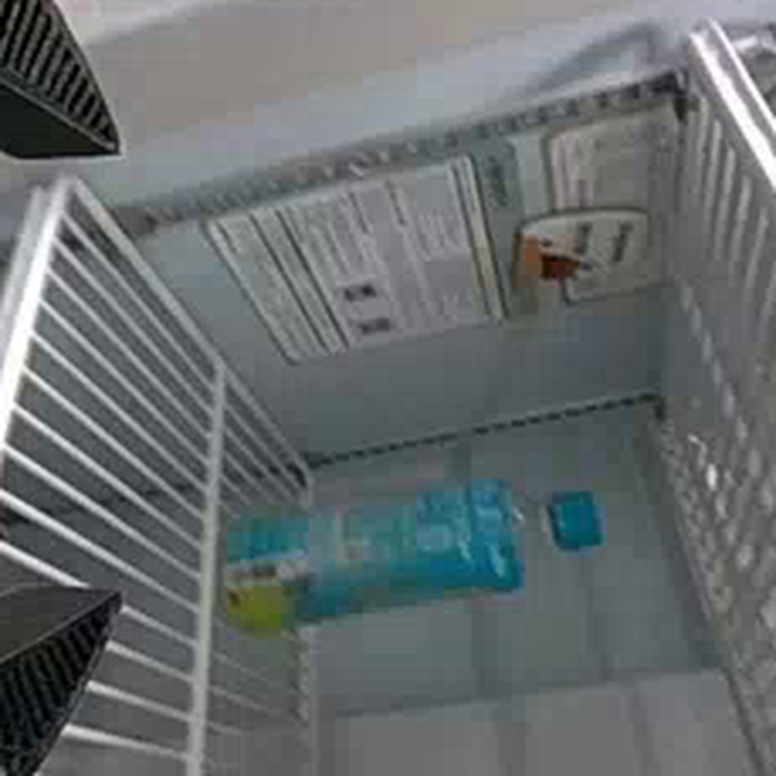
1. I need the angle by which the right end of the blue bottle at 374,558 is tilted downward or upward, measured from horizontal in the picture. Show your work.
Ends: right 519,530; left 225,587
Result: 11° up
